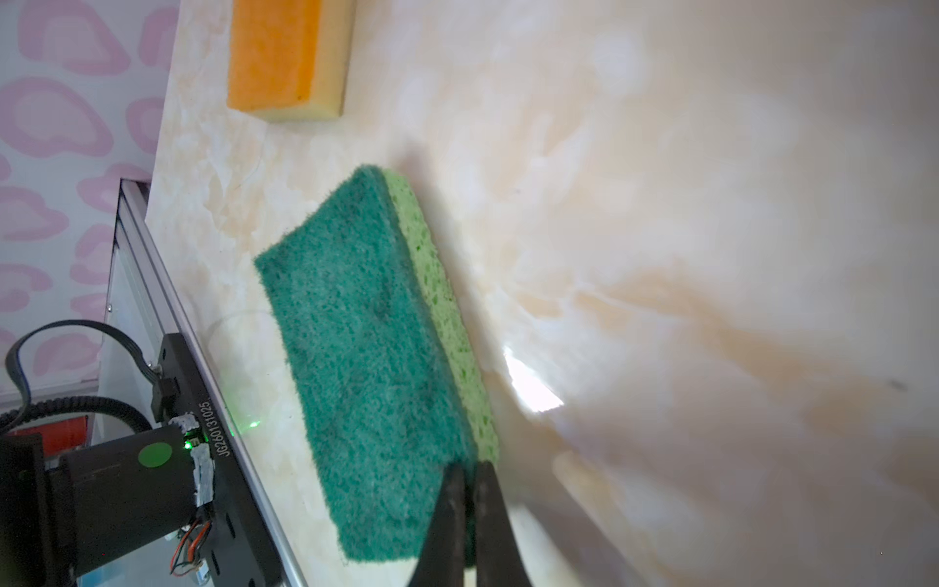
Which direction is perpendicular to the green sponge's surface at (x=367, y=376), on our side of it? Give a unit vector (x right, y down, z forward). (-0.47, 0.05, -0.88)
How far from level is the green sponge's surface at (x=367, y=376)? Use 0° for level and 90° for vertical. 5°
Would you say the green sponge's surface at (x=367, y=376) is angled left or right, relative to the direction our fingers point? Left
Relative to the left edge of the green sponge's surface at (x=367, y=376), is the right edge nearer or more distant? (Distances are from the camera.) Nearer
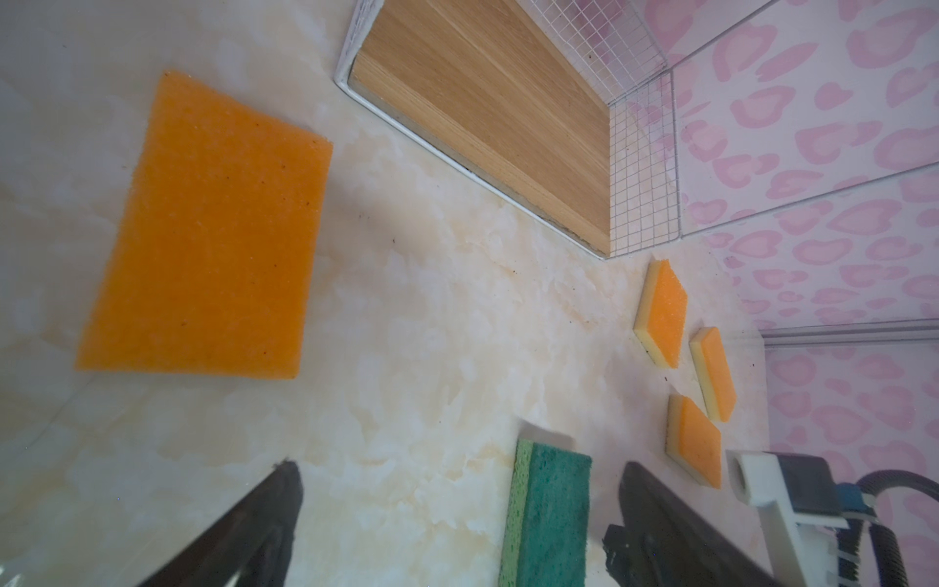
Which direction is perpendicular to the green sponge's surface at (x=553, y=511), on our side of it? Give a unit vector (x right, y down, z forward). (0.62, -0.15, -0.77)
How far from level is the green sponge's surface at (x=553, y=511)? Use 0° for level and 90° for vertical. 1°
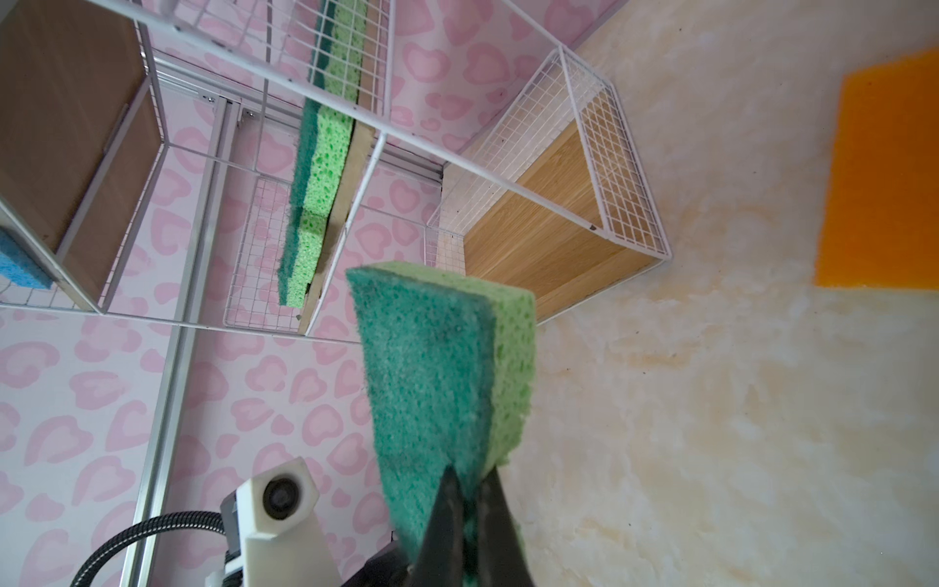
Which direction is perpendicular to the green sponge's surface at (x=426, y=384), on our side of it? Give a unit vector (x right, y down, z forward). (-0.70, 0.16, -0.70)
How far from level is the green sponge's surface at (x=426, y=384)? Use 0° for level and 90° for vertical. 22°
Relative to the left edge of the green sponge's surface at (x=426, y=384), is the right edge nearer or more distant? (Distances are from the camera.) Nearer
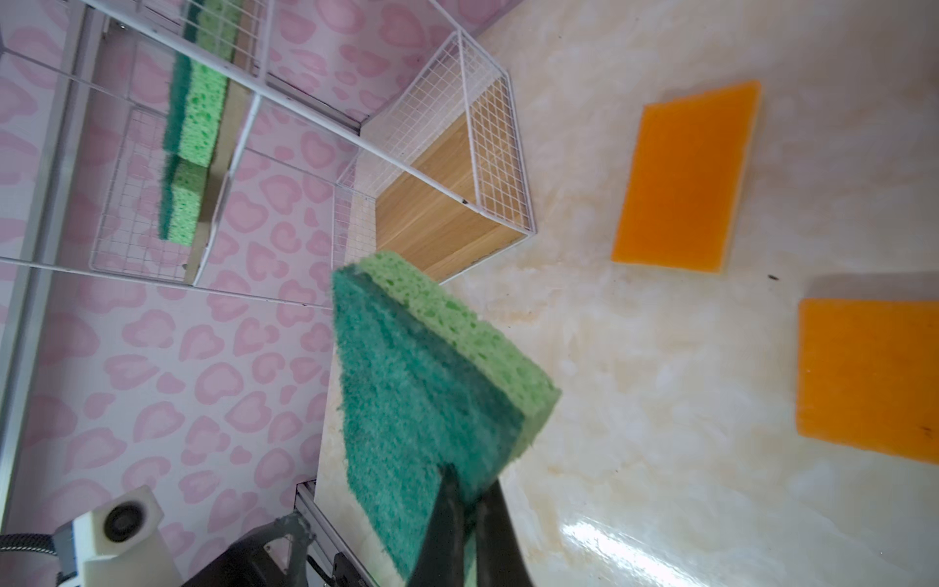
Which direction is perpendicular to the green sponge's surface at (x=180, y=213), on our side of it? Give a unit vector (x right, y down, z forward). (0.06, 0.91, -0.41)
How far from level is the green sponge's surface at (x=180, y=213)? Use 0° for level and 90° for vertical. 84°
